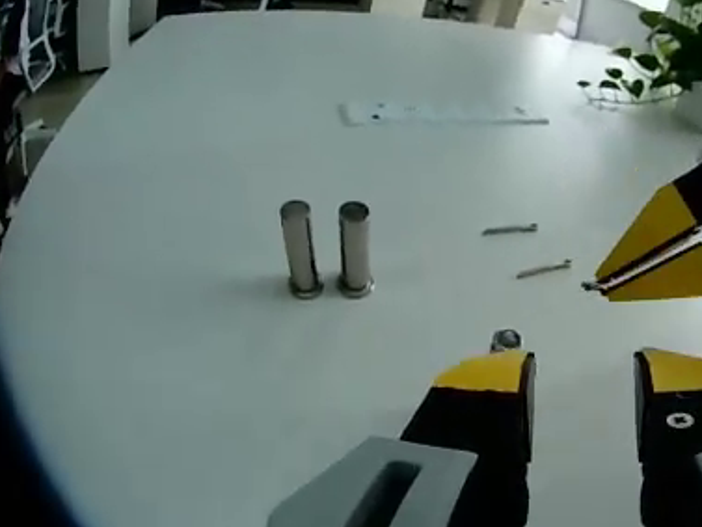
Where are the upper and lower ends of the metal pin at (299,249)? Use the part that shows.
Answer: (294,200) and (307,298)
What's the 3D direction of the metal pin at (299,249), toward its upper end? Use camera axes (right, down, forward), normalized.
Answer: (-0.01, -0.72, -0.70)
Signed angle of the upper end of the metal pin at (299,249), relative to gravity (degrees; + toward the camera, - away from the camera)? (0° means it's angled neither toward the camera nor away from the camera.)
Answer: -2
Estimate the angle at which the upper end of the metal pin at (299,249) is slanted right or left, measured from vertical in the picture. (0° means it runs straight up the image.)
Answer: left by 7 degrees
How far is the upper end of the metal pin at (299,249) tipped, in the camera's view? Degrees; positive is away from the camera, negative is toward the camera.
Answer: -43
